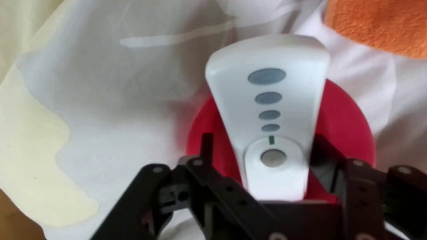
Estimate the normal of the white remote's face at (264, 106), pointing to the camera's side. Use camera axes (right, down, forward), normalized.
(-0.09, 0.64, -0.76)
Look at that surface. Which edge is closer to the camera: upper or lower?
Upper
